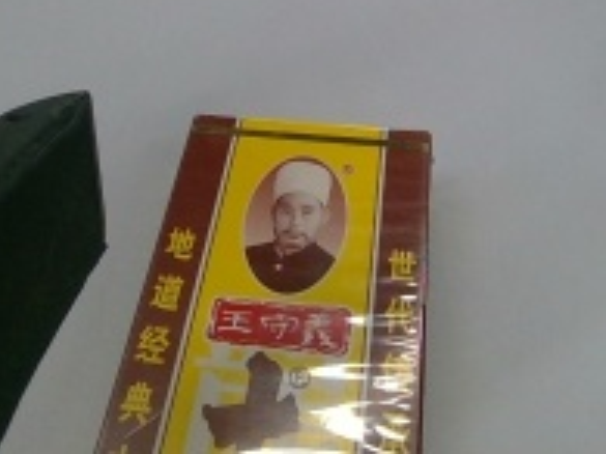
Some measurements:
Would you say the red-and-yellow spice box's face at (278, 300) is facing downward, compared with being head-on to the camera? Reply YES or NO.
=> NO
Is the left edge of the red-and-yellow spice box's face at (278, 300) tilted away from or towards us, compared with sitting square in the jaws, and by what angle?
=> away by 1 degree
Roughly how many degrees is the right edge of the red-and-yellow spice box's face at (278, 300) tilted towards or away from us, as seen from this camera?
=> towards by 5 degrees
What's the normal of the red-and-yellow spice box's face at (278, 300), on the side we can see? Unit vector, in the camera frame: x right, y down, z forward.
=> x=-0.04, y=-0.46, z=-0.89
